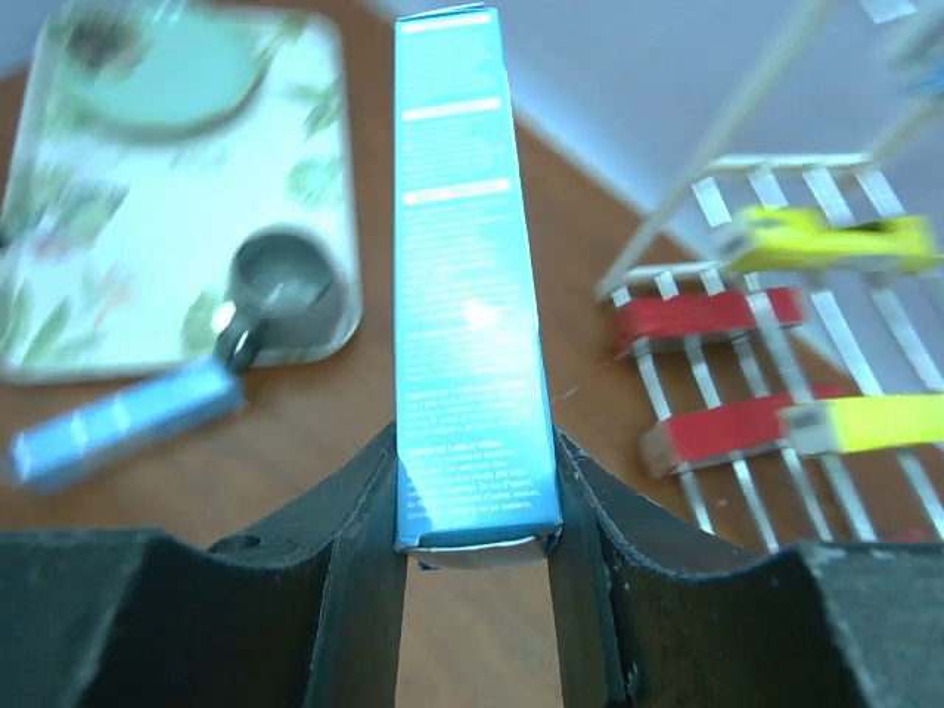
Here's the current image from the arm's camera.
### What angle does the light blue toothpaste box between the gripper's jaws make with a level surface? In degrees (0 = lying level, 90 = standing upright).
1°

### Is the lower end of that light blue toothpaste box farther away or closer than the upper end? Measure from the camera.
Closer

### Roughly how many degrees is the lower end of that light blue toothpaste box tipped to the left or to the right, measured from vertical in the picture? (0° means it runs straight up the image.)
Right by 4°

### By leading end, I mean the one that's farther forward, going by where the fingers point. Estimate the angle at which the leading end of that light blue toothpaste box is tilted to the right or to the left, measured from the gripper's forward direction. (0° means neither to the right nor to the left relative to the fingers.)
Left by 5°

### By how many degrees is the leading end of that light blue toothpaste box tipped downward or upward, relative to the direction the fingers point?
Up by 16°

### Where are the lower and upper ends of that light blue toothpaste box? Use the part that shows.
(485, 567) and (445, 6)

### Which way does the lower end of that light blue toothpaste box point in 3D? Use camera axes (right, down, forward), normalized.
[0.07, 0.90, -0.43]

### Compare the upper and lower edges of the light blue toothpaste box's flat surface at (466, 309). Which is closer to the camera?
Lower

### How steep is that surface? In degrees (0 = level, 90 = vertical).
17°

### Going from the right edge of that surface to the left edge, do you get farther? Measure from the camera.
Yes

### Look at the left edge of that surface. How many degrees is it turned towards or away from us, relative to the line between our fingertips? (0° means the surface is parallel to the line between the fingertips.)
Away by 6°

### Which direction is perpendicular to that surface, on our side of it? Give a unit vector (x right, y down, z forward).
[-0.12, -0.42, -0.90]

